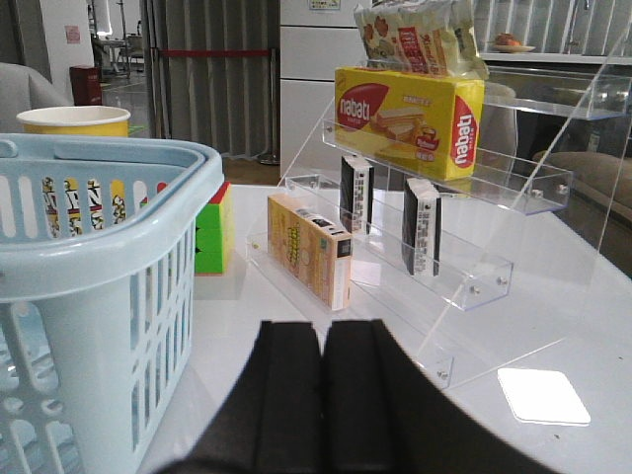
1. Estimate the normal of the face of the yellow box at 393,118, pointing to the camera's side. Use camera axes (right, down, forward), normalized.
x=-0.86, y=0.19, z=-0.48
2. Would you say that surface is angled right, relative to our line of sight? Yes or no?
No
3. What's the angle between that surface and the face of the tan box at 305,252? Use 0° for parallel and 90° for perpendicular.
2 degrees
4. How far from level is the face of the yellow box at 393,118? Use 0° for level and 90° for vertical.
89 degrees
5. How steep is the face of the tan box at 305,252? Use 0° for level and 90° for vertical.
89 degrees
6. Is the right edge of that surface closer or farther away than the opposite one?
Closer
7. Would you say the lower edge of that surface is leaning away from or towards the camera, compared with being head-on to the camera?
Away from the camera
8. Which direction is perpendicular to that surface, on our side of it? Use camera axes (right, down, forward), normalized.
x=-0.86, y=0.16, z=-0.48
